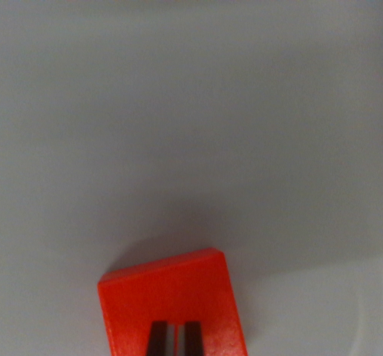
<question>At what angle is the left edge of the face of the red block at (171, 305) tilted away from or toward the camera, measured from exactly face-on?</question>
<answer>4° toward.</answer>
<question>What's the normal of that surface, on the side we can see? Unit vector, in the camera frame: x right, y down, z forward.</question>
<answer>x=0.12, y=-0.09, z=-0.99</answer>
